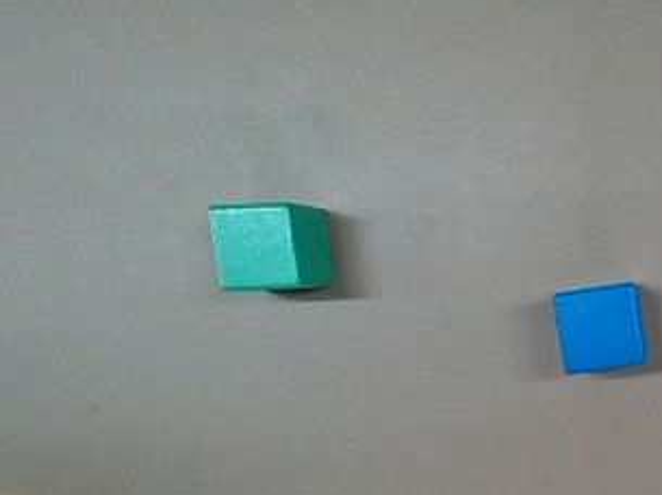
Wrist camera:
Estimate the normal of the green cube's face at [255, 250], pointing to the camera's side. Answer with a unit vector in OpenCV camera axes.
(-0.38, -0.03, -0.92)

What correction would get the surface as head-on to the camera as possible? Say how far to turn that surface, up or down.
Turn it 1 degree down.

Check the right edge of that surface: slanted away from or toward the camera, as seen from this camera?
Toward the camera.

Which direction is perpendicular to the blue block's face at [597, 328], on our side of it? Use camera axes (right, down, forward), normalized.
(-0.41, -0.06, -0.91)

